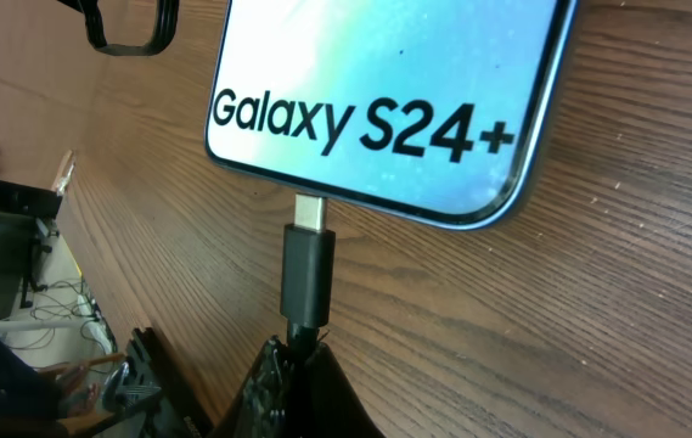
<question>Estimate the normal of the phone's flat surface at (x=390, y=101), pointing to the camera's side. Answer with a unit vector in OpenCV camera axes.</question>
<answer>(-0.56, -0.04, -0.82)</answer>
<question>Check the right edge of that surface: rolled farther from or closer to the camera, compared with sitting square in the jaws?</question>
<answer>Closer.</answer>
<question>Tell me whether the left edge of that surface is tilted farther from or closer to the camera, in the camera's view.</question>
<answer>Farther.</answer>
